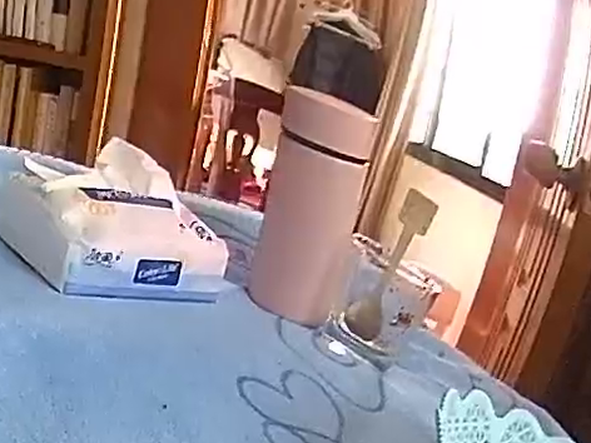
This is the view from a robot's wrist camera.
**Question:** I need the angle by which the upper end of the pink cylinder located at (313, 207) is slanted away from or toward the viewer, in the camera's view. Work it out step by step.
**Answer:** Ends: upper (334, 97); lower (286, 317)
Axis, lower to upper (right, down, forward): [0.27, -0.93, -0.23]
Result: toward by 12 degrees

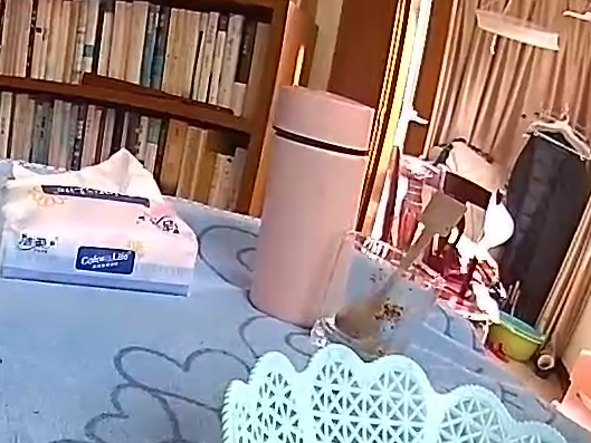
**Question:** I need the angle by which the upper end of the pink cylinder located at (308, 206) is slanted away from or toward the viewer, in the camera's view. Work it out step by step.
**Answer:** Ends: upper (324, 92); lower (287, 321)
Axis, lower to upper (right, down, forward): [0.20, -0.97, -0.17]
Result: toward by 8 degrees

